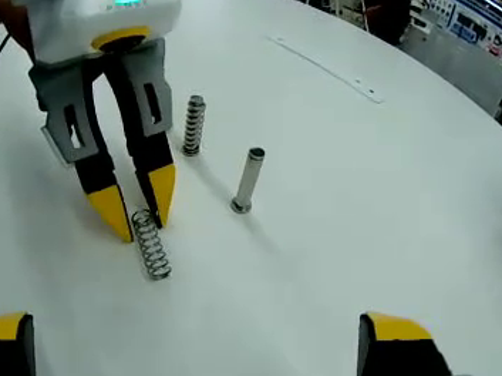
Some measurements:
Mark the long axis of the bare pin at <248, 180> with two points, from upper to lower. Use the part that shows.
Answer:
<258, 147> and <238, 213>
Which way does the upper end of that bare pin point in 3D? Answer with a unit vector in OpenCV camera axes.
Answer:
(0.21, -0.67, -0.71)
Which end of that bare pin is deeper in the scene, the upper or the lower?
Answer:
the lower end
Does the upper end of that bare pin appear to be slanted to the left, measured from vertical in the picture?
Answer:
nope
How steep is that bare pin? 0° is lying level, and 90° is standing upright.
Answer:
89 deg
